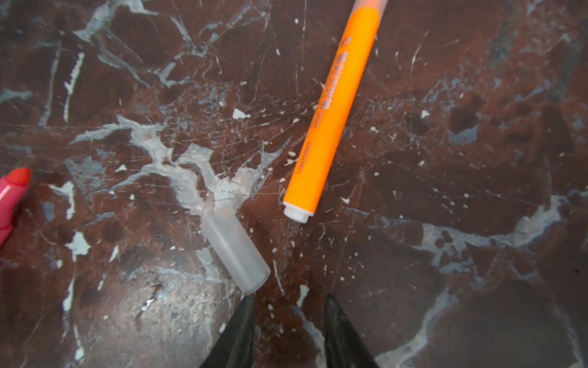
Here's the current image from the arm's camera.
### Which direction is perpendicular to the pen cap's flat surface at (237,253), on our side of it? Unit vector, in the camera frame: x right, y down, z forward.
(0.11, -0.06, -0.99)

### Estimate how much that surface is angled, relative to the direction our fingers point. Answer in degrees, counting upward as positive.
30

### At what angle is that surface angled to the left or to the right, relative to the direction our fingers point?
right by 4°

